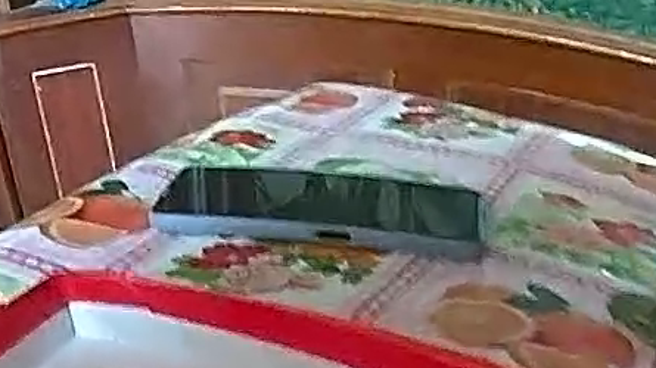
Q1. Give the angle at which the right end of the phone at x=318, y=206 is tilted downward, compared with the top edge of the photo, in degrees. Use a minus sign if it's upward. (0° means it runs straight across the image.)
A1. 4

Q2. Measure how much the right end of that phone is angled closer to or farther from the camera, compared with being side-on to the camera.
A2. closer to the camera by 7°

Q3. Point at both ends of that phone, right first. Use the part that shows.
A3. x=484, y=225 and x=151, y=199

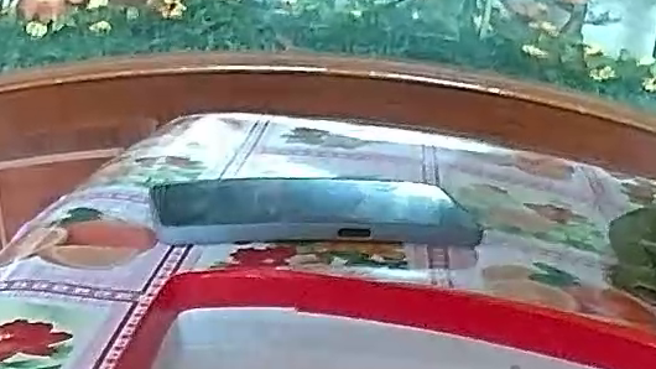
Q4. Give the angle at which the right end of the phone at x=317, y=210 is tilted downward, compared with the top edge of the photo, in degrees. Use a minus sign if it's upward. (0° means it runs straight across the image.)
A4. 1

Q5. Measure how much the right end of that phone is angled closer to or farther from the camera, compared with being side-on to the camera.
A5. farther from the camera by 13°

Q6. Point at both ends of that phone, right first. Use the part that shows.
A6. x=483, y=221 and x=150, y=216

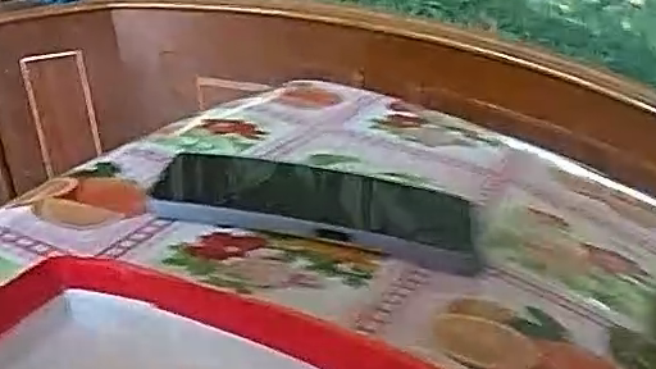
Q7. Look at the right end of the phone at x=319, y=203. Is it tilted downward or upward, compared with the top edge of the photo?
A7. downward

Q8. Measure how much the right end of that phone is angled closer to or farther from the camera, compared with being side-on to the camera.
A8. closer to the camera by 5°

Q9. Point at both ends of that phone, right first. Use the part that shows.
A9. x=485, y=241 and x=150, y=181

